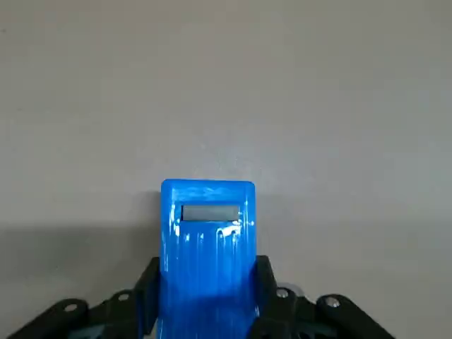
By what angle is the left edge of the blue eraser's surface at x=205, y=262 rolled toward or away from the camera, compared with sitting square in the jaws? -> 7 deg toward the camera
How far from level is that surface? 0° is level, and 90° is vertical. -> 4 deg
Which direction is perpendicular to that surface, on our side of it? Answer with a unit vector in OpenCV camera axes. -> [0.12, -0.11, -0.99]
